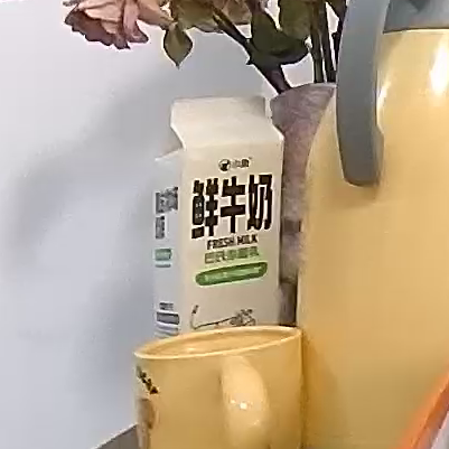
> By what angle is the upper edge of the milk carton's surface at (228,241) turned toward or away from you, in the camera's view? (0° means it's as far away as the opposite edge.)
2 degrees away from me
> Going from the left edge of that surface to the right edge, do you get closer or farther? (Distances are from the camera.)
farther
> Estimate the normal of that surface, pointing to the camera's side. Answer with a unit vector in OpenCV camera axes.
x=0.32, y=-0.05, z=-0.95
